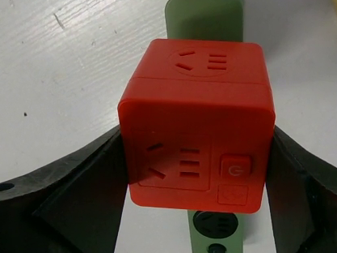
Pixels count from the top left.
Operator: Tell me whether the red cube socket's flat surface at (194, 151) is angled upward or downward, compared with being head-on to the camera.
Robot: Downward.
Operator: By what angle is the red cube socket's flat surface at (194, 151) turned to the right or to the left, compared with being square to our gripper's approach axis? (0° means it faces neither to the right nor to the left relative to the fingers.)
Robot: To the left by 4 deg.
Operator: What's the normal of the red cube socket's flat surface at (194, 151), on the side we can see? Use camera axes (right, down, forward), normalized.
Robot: (-0.18, 0.51, -0.84)
